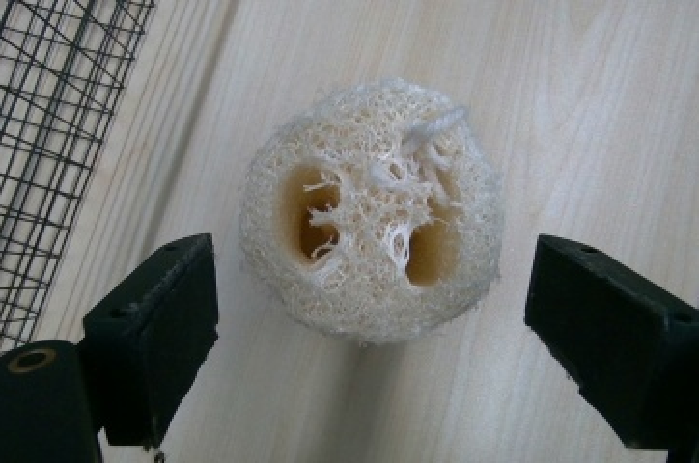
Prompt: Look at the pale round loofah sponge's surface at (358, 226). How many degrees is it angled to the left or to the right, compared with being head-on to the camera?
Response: left by 6°

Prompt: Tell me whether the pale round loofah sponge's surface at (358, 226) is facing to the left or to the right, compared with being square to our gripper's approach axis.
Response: left

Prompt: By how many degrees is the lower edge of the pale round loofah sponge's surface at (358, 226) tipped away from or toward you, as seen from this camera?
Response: away by 5°

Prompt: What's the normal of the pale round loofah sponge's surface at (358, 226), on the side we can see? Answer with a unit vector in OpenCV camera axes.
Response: (-0.13, 0.09, -0.99)

